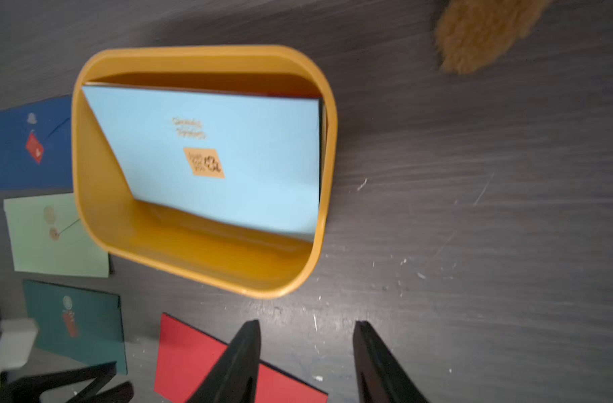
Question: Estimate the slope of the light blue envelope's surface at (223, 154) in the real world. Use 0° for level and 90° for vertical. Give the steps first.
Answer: Normal (right, down, forward): (-0.31, 0.50, -0.81)
Up: (-0.33, 0.10, -0.94)
Result: 25°

